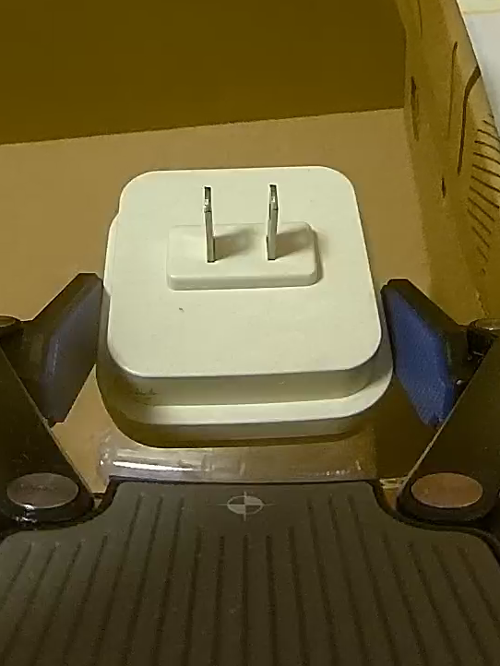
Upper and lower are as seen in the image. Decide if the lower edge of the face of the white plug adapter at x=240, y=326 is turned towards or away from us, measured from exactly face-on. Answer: towards us
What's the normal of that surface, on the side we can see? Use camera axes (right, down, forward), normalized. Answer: (0.00, -0.51, -0.86)
